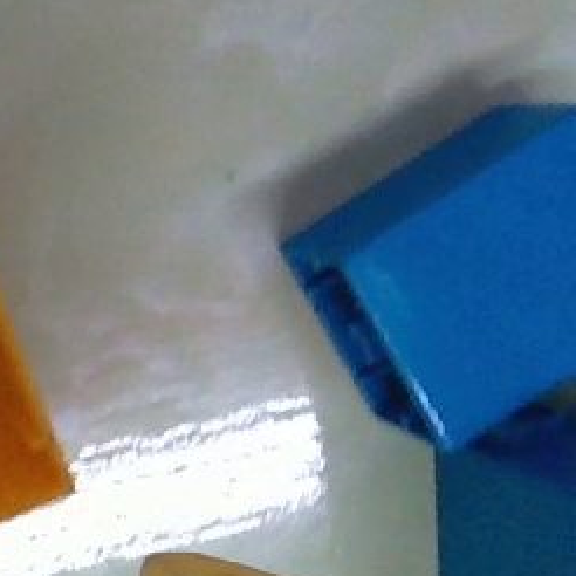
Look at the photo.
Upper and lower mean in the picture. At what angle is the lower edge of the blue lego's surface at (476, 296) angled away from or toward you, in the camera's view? 12 degrees away
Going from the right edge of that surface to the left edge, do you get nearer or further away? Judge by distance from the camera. nearer
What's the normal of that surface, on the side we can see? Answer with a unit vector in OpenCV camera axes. [0.48, 0.16, -0.86]
